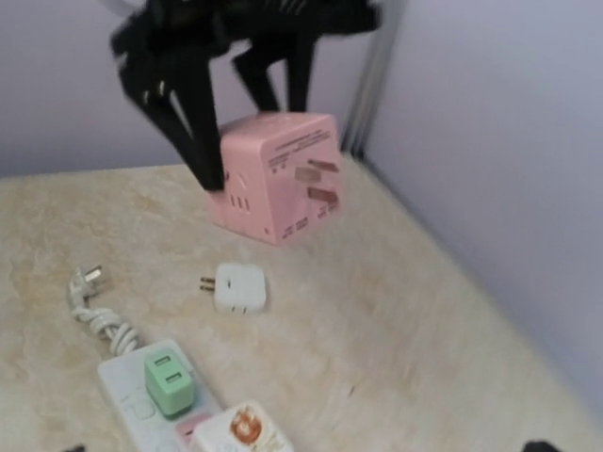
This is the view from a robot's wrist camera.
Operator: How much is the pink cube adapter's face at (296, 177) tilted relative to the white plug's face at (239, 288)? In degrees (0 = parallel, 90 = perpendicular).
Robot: 65°
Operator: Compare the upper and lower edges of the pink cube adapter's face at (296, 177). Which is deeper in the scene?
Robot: Lower
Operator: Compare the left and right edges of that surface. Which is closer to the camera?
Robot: Left
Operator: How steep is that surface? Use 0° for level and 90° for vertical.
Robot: 65°
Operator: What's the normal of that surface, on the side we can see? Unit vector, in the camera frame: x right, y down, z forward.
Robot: (0.70, 0.19, -0.69)
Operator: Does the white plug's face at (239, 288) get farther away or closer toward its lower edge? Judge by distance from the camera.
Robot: Closer
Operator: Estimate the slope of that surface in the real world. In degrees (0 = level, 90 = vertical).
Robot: 2°
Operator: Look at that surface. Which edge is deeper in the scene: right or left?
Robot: Right
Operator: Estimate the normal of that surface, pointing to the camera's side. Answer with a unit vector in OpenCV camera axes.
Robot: (0.22, -0.77, -0.60)
